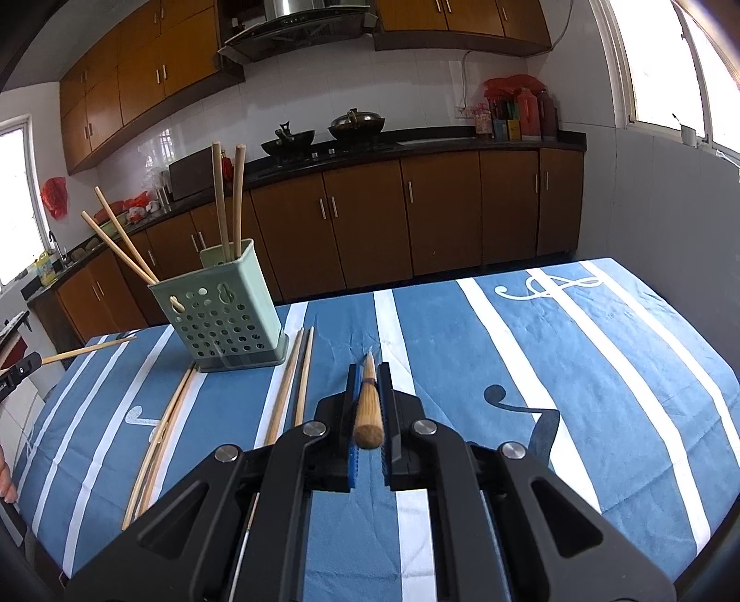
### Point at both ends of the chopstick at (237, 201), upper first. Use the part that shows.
(241, 144) and (237, 258)

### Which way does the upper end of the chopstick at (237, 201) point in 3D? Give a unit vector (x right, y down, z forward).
[0.28, -0.67, -0.69]

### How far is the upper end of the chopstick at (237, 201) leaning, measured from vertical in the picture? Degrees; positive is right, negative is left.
2

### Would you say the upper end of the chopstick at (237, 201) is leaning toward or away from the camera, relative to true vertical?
toward

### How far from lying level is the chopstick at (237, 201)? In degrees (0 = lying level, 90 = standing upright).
63 degrees

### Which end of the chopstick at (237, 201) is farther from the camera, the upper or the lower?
lower

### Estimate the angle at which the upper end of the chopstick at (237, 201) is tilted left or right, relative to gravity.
right by 16 degrees

